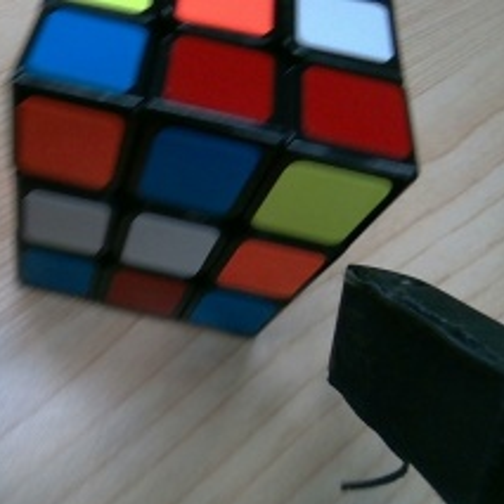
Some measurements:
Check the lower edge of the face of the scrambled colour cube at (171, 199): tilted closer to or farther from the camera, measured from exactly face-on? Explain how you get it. Normal (right, down, forward): x=-0.02, y=0.77, z=-0.64
Result: farther
